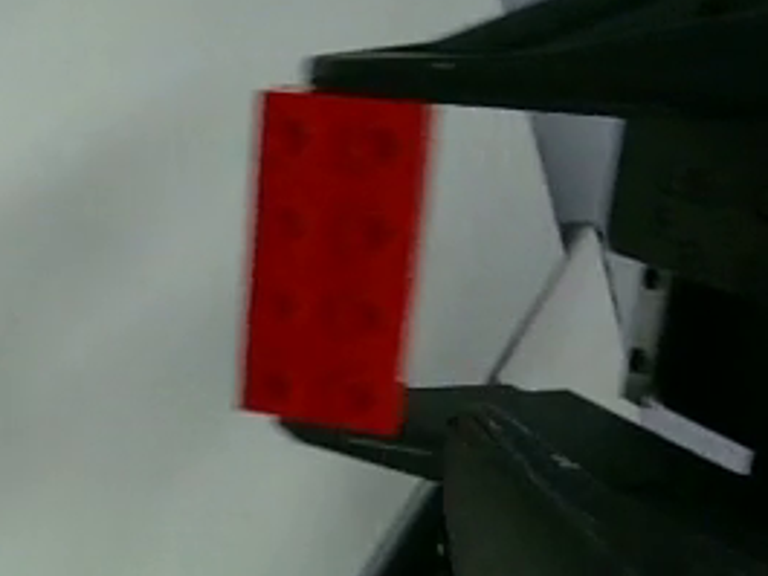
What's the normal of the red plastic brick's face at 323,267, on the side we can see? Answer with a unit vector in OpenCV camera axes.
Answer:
x=-0.03, y=0.23, z=-0.97
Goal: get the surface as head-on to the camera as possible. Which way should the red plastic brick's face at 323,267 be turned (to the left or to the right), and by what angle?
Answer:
turn it right by 5 degrees
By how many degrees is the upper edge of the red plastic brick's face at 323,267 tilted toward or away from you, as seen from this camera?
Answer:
toward by 12 degrees
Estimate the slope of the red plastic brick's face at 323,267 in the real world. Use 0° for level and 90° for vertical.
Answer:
62 degrees
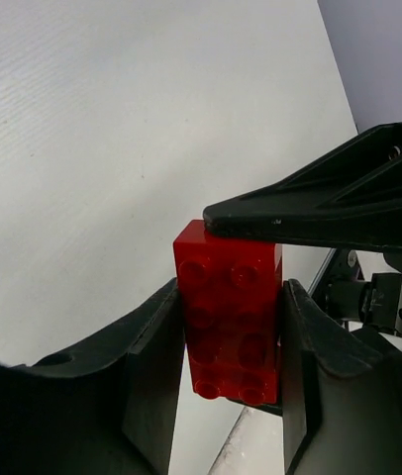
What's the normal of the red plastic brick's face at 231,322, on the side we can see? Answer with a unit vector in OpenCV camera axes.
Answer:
x=-0.27, y=0.33, z=-0.91
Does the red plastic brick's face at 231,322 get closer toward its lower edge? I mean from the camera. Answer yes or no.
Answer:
no
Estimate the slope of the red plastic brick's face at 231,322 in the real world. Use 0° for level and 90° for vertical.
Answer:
61 degrees
